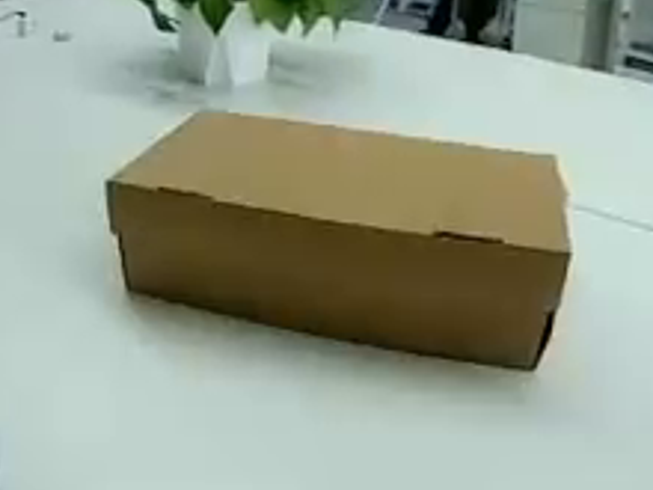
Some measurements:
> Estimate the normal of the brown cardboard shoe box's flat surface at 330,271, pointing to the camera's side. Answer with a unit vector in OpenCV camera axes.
[-0.27, 0.52, -0.81]
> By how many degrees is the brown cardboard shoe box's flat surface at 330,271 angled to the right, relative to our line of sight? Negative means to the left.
-18
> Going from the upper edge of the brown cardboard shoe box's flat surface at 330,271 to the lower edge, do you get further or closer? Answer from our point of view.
Further
